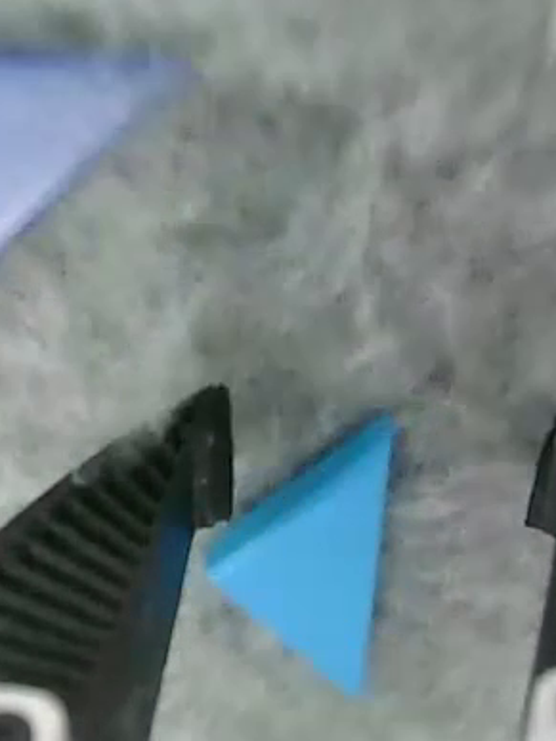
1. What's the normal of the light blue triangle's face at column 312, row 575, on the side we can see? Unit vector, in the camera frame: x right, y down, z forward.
(-0.03, 0.49, -0.87)
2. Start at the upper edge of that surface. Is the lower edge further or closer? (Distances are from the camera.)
further
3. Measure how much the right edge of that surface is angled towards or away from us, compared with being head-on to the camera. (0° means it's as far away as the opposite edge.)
0°
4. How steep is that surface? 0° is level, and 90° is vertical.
2°
